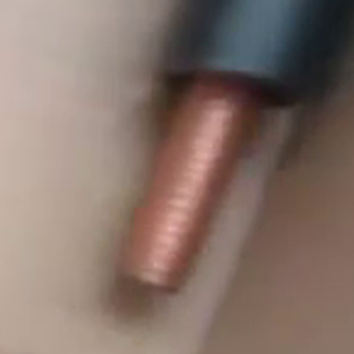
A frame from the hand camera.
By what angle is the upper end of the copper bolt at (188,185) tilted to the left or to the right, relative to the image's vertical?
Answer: to the right by 21 deg
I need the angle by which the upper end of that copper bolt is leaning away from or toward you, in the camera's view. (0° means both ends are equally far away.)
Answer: away from me by 1 deg
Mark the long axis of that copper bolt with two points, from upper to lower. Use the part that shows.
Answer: (230,78) and (148,287)
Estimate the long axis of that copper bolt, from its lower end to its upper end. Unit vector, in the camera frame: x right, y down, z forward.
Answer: x=0.30, y=-0.95, z=0.02
